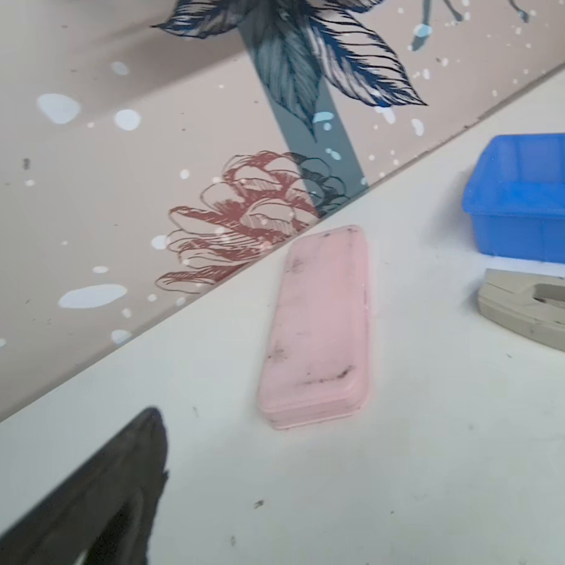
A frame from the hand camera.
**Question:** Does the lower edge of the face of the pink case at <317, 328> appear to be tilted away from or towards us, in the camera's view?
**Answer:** towards

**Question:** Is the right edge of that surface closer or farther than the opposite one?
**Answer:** closer

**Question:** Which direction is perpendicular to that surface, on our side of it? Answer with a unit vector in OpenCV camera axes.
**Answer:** x=-0.38, y=-0.71, z=-0.60

